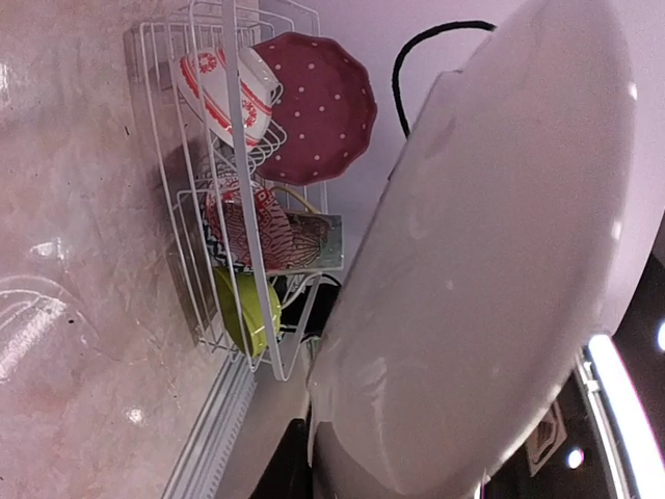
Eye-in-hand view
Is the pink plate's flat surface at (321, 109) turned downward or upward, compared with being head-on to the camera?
downward

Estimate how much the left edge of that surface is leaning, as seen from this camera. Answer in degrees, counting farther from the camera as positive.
4

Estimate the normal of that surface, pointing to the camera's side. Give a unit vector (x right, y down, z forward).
x=-0.04, y=0.50, z=-0.87

